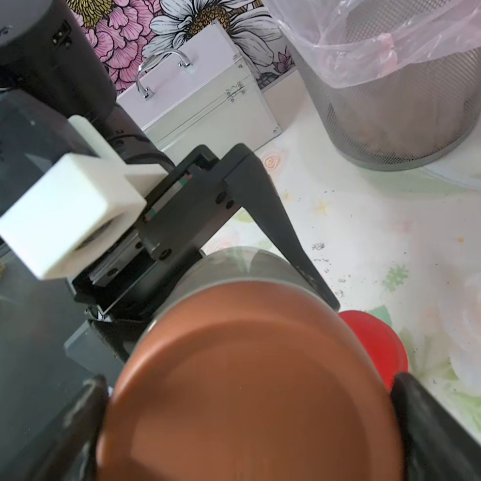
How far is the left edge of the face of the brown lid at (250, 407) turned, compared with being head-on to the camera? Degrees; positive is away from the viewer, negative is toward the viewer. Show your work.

Normal (right, down, forward): (-0.05, 0.11, -0.99)
Result: 1

